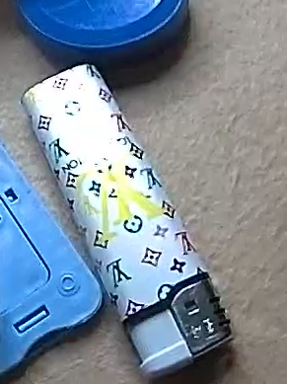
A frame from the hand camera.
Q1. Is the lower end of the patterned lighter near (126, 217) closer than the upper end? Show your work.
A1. Ends: lower (196, 362); upper (49, 76)
Axis, upper to lower (right, down, forward): (0.44, 0.82, -0.37)
Result: Yes.

